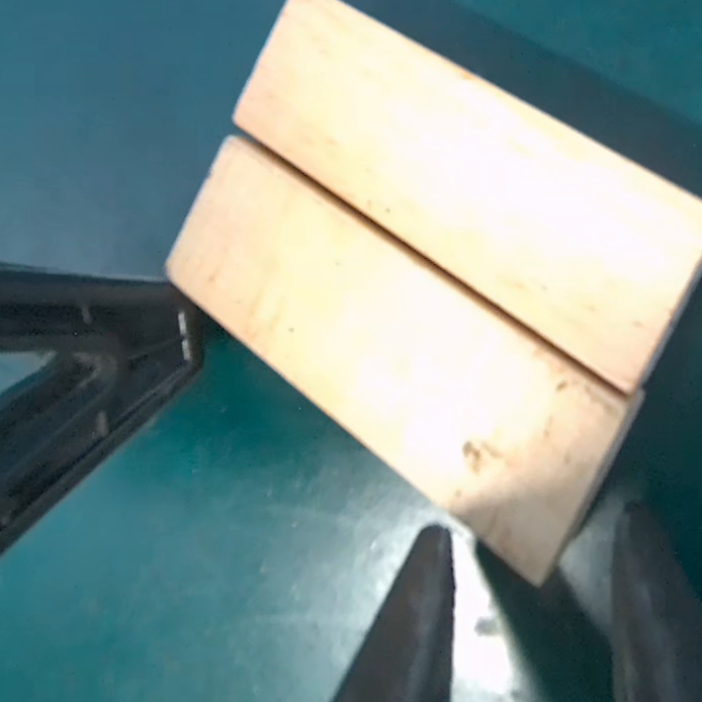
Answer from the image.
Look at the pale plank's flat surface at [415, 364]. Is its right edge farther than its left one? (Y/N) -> N
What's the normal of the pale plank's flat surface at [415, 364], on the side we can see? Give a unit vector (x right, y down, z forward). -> (-0.52, 0.04, -0.85)
